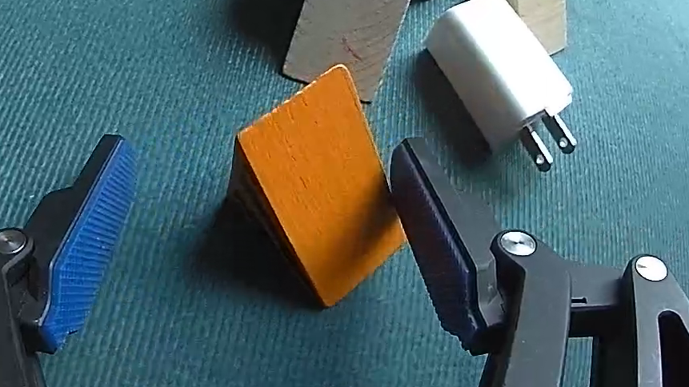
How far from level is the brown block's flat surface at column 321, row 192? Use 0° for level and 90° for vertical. 40°
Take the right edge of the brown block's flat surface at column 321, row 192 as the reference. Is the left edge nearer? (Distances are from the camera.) Yep
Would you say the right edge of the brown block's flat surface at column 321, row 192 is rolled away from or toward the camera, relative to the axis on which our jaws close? Away
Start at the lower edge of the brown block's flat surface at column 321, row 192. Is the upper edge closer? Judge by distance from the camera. Yep
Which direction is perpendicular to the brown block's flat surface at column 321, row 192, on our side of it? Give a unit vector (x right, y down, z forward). (0.58, 0.30, -0.75)
